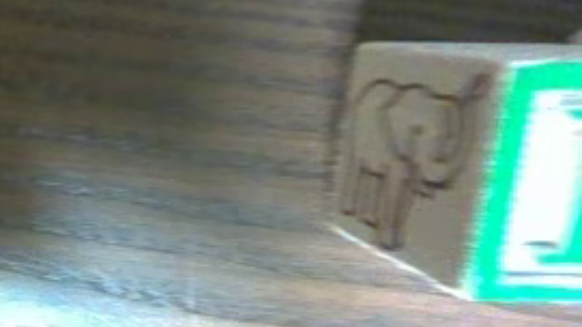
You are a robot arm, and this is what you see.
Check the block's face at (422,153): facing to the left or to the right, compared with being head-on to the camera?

left

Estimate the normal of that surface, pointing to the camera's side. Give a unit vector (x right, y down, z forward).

x=-0.91, y=-0.03, z=-0.42

